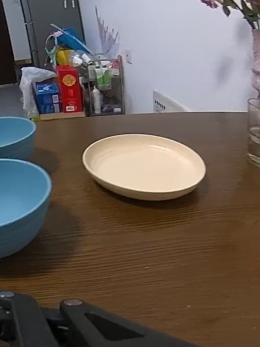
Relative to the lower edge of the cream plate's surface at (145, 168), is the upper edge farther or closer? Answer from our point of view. farther
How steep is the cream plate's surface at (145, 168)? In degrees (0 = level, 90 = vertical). 5 degrees
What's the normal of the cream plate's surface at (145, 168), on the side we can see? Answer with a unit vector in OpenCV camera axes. [0.03, -0.84, -0.54]
